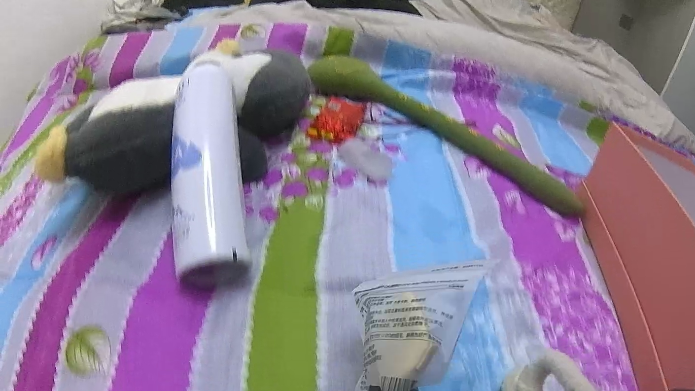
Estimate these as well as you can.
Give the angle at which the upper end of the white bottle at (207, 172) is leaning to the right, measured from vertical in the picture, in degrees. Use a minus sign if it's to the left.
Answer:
-2
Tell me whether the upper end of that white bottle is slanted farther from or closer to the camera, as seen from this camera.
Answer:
farther from the camera
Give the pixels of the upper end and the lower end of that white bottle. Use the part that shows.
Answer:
(209, 59) and (216, 285)
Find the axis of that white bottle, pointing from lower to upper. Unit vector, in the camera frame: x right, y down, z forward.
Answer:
(-0.21, -0.86, 0.47)
